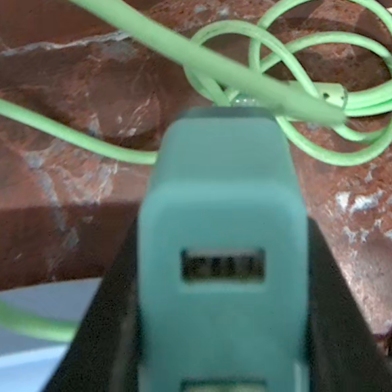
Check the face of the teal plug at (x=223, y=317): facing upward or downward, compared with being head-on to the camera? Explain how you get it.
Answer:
Normal (right, down, forward): (-0.07, 0.45, -0.89)
Result: Down
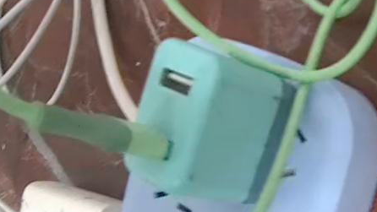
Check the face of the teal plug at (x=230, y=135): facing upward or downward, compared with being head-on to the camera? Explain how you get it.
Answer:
Normal (right, down, forward): (0.66, 0.28, -0.70)
Result: Down
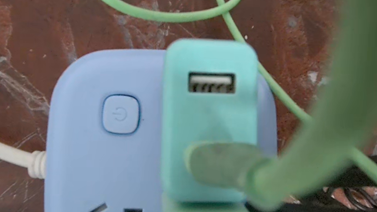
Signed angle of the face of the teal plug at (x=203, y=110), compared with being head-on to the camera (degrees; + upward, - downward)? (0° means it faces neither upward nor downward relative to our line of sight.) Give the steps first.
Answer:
Normal (right, down, forward): (0.05, -0.04, -1.00)
Result: 2
